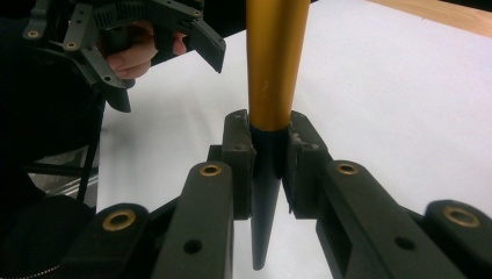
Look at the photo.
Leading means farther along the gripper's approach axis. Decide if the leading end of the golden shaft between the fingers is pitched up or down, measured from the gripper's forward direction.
down
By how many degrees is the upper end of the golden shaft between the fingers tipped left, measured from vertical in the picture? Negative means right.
-2
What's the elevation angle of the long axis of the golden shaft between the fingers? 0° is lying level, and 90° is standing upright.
78 degrees
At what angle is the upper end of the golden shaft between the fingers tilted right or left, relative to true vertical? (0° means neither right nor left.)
11 degrees right
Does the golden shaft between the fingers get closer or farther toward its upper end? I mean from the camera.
closer
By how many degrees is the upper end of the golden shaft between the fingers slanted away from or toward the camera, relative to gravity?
3 degrees away
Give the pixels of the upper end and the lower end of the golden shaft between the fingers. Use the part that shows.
<275, 0> and <269, 131>
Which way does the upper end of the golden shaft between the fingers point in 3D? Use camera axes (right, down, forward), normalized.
x=-0.03, y=-0.73, z=-0.68
